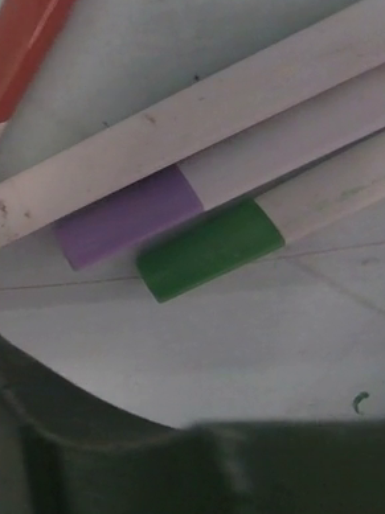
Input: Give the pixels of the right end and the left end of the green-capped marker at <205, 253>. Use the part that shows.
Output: <271, 220> and <145, 283>
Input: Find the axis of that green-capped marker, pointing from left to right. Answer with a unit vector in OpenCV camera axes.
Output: (0.87, -0.49, -0.02)
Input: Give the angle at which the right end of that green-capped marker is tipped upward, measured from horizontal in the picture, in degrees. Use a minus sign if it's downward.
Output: 27
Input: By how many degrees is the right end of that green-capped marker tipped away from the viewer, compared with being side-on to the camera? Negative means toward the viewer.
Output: 0
